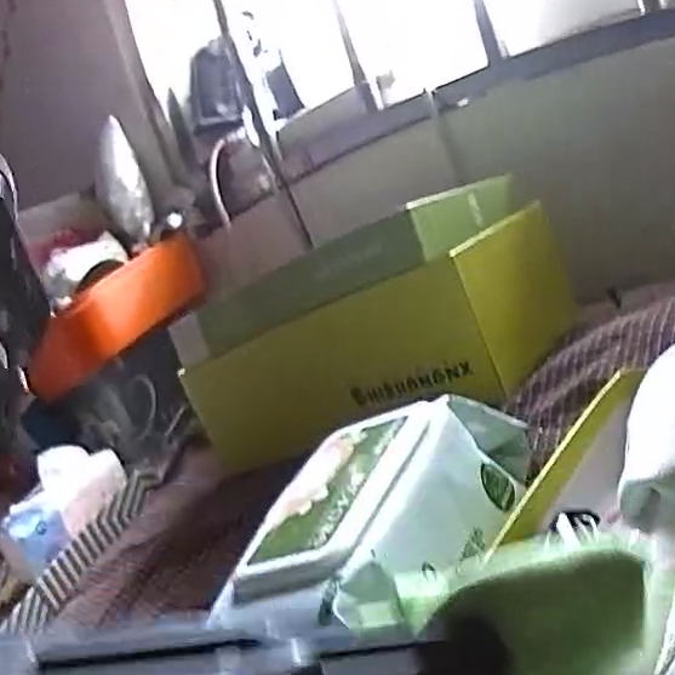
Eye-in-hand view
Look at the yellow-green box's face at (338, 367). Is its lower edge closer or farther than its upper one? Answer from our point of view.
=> farther
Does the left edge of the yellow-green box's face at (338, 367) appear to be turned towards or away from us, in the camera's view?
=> away
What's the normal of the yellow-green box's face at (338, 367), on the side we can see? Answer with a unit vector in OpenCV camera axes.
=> x=-0.53, y=0.40, z=-0.75
